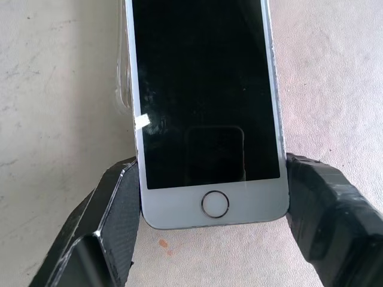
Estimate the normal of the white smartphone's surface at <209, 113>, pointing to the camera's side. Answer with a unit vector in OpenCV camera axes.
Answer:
(-0.01, -0.05, -1.00)
